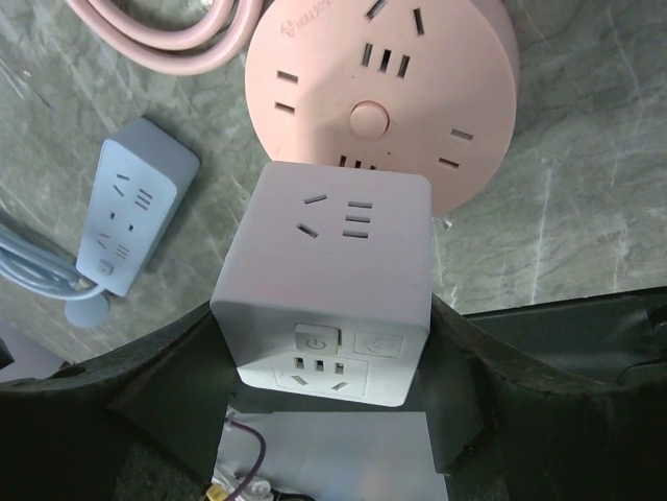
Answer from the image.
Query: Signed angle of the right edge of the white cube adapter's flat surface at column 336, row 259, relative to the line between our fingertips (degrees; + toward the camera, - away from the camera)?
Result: -1
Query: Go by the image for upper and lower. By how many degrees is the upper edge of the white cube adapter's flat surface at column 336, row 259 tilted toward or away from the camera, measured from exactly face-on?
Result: away from the camera by 35 degrees
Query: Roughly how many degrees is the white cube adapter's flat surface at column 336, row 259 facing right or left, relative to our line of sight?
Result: left by 1 degree
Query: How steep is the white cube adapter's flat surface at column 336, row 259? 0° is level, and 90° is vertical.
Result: 84 degrees
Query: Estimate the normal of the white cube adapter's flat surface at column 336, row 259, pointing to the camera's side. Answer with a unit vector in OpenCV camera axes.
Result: (-0.01, -0.59, -0.81)
